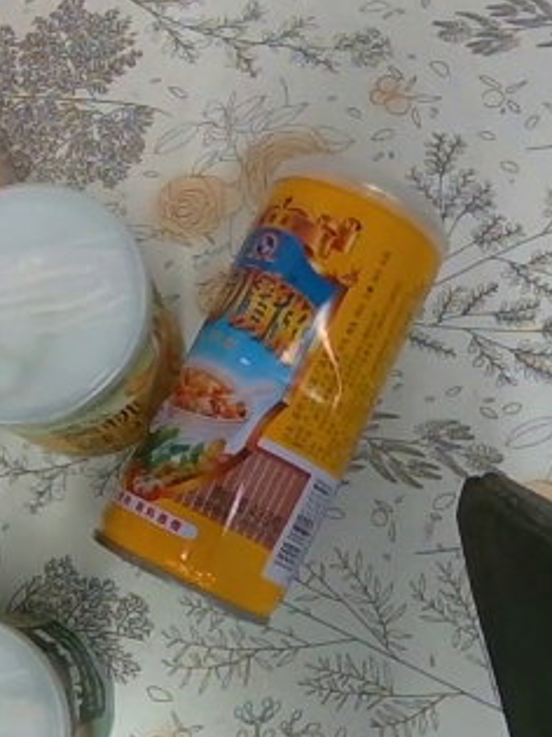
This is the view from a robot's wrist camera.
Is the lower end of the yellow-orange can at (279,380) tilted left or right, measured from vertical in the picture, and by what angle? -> 25° left
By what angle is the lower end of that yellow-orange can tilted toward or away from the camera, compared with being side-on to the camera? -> 10° toward
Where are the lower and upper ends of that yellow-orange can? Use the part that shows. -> (184,586) and (375,172)
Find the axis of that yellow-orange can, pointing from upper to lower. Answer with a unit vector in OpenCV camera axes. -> x=-0.41, y=0.89, z=-0.17
